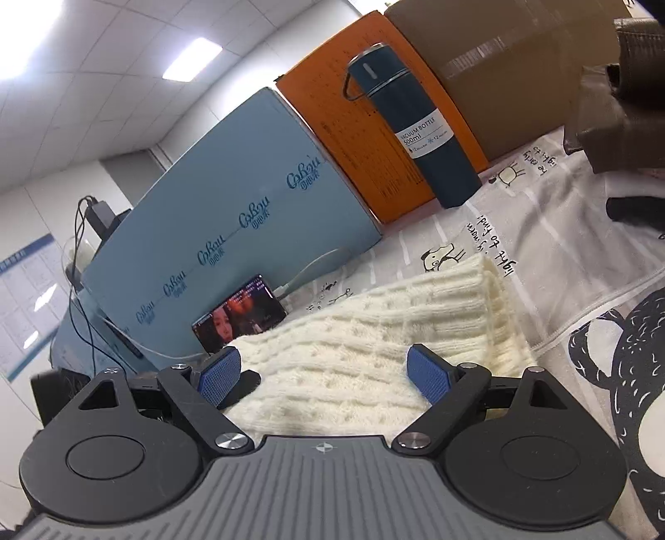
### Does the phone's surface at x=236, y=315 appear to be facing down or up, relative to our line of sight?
Down

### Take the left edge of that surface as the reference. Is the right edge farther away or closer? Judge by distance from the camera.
Closer

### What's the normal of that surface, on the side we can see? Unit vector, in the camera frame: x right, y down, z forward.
[-0.22, 0.10, -0.97]

